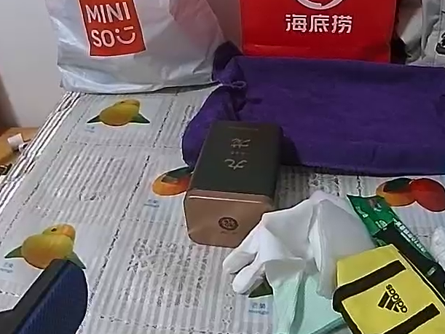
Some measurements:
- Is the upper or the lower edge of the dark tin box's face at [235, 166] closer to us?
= Lower.
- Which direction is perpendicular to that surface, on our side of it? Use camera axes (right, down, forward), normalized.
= x=-0.06, y=-0.76, z=-0.64
